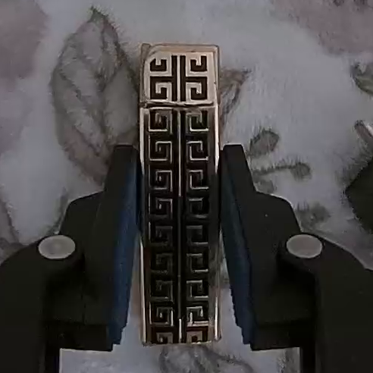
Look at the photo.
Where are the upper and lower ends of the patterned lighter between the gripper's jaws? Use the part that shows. x=184, y=44 and x=179, y=344
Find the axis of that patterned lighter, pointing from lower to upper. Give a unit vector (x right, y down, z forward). [0.01, -0.99, -0.11]
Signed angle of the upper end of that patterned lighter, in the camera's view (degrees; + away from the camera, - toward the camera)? -8
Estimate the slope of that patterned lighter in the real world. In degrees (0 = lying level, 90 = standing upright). 2°
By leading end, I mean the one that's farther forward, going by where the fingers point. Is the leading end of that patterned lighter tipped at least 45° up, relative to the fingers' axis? Yes
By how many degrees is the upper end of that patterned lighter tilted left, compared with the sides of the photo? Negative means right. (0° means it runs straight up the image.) -1
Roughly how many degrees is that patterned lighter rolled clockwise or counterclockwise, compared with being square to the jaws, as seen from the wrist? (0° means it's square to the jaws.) 1° clockwise
